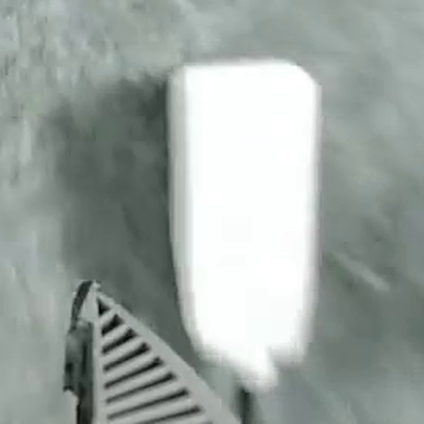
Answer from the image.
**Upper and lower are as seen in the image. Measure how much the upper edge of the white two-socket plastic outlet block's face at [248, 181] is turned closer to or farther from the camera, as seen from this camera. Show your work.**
Normal (right, down, forward): (0.15, 0.10, -0.98)
Result: closer by 4 degrees

